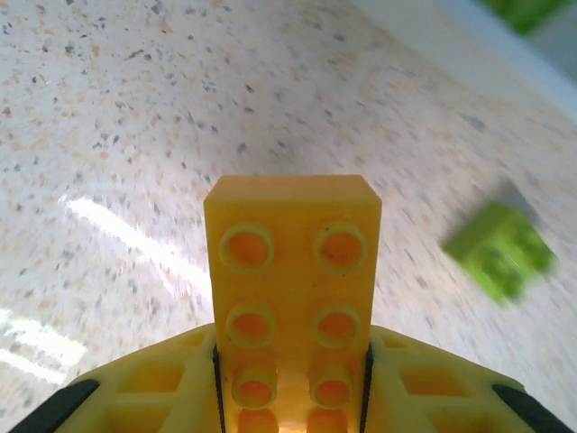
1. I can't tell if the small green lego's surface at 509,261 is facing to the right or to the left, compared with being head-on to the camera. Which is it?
right
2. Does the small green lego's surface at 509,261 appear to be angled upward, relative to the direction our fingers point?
yes
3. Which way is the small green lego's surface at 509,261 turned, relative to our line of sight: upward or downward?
down
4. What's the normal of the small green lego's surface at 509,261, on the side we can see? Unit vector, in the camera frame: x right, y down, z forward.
x=0.10, y=0.27, z=-0.96
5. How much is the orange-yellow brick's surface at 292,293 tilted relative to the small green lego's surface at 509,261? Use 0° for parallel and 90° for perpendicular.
8°
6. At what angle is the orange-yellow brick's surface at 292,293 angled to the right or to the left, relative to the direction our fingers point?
left by 1°
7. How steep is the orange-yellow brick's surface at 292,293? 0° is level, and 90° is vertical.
9°
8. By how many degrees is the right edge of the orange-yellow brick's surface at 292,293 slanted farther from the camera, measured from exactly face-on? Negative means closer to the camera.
-1
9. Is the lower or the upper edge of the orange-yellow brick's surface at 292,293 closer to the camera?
upper
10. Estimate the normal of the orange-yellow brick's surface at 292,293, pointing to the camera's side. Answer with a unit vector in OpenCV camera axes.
x=-0.03, y=0.30, z=-0.95
